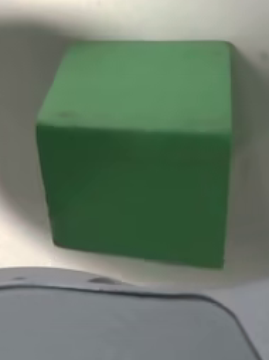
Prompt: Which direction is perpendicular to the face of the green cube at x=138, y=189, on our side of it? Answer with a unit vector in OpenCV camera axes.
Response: x=-0.07, y=0.61, z=-0.79

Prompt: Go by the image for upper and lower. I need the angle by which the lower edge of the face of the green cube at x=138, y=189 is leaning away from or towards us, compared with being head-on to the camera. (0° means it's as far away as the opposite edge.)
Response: away by 38 degrees

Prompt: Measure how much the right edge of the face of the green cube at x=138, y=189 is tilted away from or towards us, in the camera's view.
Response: towards by 5 degrees

